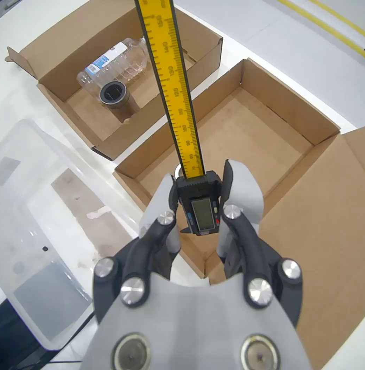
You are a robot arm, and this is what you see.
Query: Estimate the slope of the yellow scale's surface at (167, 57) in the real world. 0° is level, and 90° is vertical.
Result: 50 deg
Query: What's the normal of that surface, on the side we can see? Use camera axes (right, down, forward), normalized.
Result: x=0.06, y=0.62, z=-0.78
